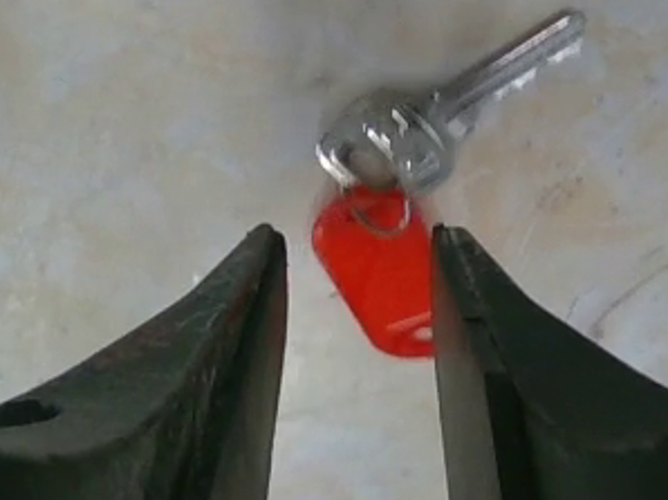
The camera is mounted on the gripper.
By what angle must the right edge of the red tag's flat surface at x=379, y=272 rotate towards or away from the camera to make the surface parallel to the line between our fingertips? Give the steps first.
Normal (right, down, forward): [-0.01, 0.60, -0.80]
Line between the fingertips: [1.00, 0.01, -0.04]
Result: turn it towards the camera by 2°
